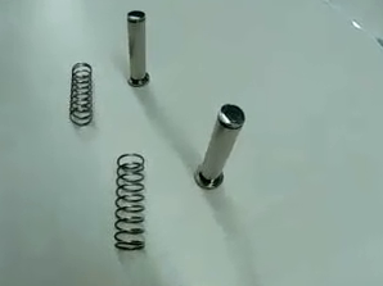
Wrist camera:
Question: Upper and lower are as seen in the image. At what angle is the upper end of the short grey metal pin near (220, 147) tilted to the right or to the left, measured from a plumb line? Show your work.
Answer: Ends: upper (235, 105); lower (204, 188)
Axis, lower to upper (right, down, forward): x=0.11, y=-0.55, z=-0.83
Up: x=0.12, y=-0.57, z=-0.82
Result: 0°

